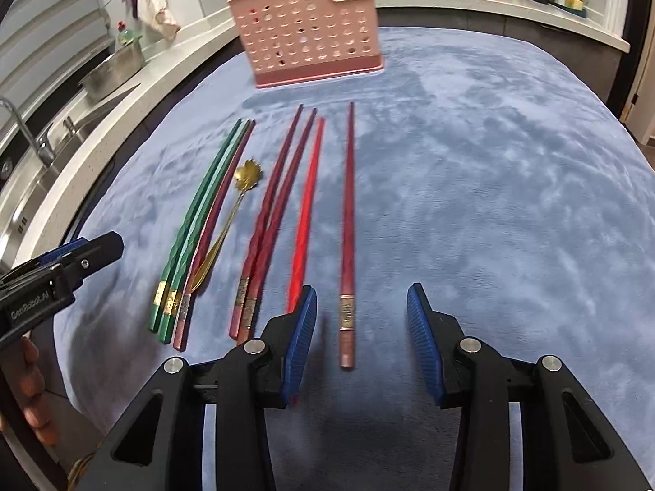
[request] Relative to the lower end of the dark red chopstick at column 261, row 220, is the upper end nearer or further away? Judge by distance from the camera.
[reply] further away
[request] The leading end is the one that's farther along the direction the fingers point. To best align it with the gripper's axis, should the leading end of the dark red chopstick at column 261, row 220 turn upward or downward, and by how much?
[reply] turn it downward by 39°
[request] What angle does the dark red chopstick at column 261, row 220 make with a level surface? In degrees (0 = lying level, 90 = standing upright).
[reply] 1°
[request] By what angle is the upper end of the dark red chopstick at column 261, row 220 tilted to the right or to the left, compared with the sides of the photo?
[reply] to the right by 17°
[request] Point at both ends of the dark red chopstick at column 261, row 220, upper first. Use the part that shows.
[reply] column 302, row 104 and column 232, row 339
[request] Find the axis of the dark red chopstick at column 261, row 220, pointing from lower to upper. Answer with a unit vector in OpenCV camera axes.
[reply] [0.11, -0.85, 0.51]
